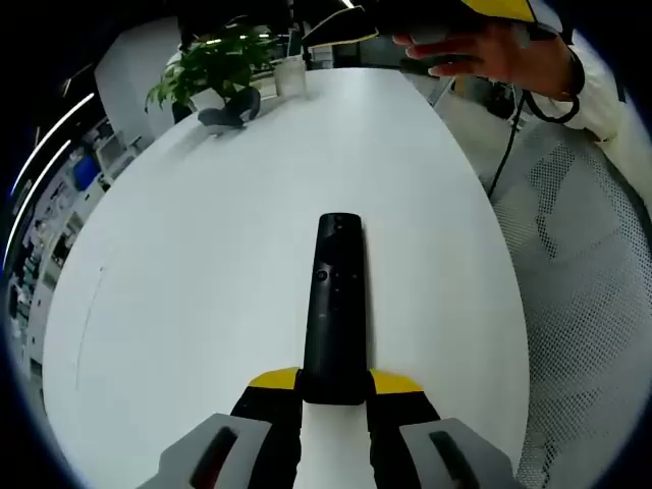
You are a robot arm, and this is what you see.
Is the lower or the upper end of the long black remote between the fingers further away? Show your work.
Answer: Ends: lower (336, 404); upper (336, 213)
Axis, upper to lower (right, down, forward): x=-0.03, y=0.82, z=-0.57
Result: The upper end.
